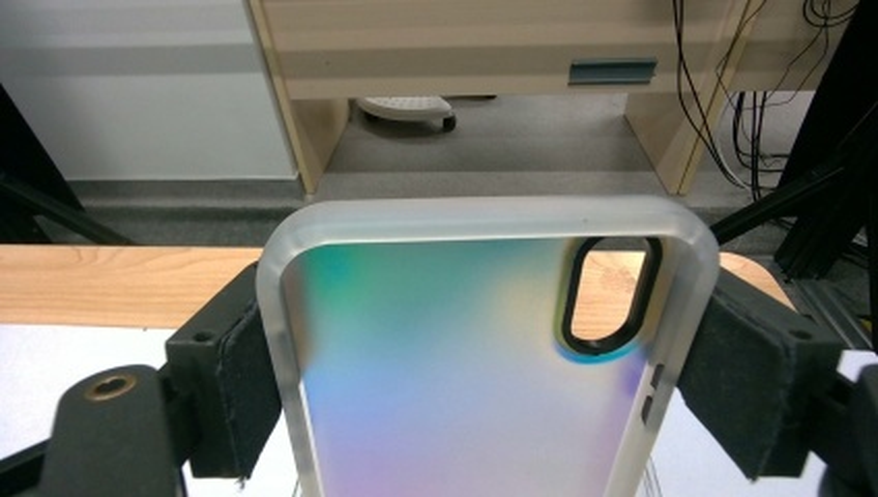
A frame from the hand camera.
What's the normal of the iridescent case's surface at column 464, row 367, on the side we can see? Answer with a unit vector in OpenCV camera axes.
x=0.08, y=0.46, z=-0.88
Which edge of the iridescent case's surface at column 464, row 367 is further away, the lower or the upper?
The lower edge
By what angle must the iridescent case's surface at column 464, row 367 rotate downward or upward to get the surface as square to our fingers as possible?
Turn it 10 degrees upward
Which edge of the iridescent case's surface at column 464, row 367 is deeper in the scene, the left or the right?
The right edge
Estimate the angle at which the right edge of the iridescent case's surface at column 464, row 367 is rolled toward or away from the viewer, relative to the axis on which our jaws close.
4 degrees away from the viewer
